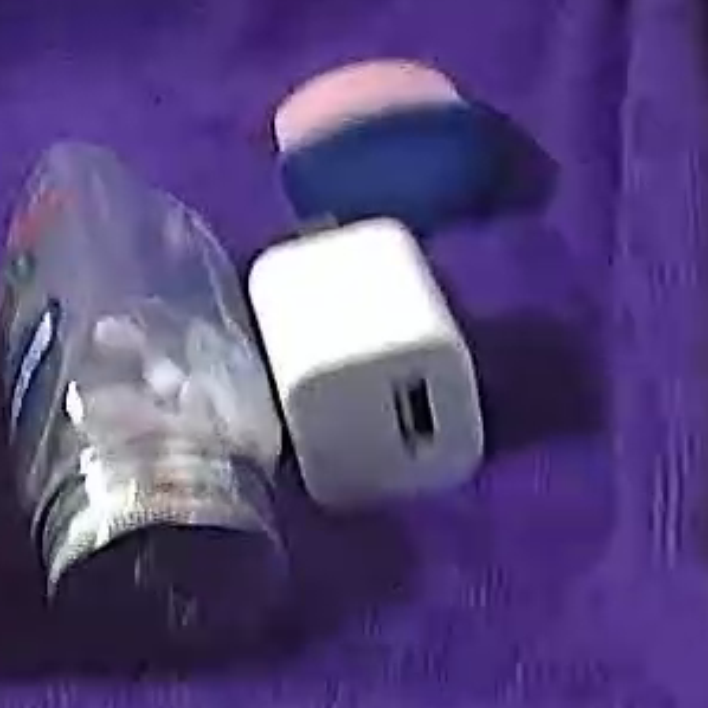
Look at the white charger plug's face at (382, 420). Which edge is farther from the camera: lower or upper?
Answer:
lower
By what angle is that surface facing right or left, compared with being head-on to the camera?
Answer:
right by 14 deg
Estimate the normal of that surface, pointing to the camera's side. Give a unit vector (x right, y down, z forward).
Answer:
x=0.19, y=0.57, z=-0.80
